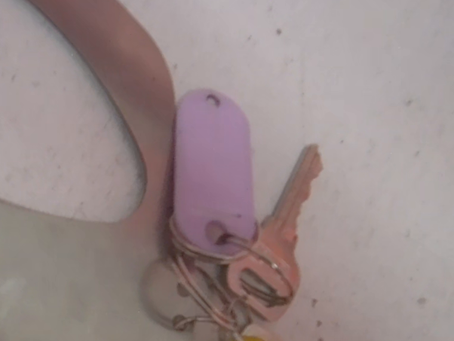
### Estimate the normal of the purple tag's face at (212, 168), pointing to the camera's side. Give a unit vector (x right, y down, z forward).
(0.58, -0.34, -0.74)

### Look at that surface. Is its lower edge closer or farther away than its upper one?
closer

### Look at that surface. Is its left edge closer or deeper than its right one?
closer

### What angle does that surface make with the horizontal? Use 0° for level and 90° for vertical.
2°

